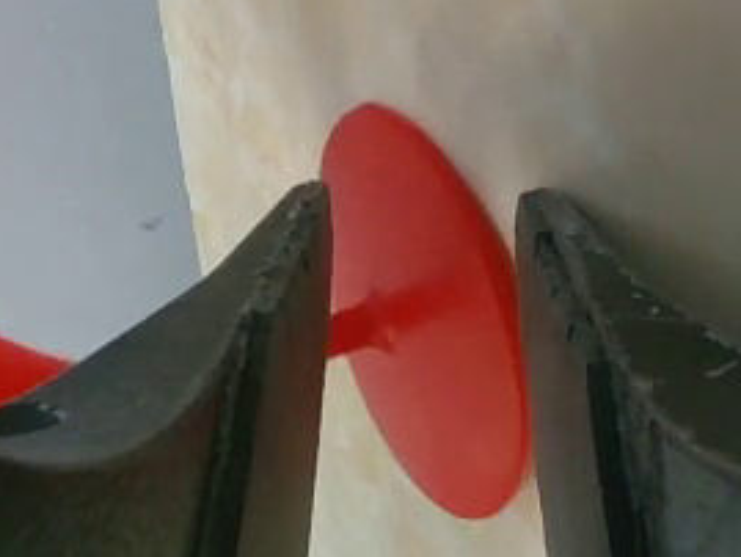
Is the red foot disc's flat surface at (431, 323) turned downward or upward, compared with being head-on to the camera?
Downward.

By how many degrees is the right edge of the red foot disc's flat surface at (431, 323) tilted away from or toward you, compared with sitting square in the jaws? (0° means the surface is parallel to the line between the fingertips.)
59° toward me.

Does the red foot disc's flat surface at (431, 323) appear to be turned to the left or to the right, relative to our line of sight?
To the left.

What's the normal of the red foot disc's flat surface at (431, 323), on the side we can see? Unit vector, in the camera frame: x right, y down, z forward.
x=-0.88, y=0.34, z=-0.33

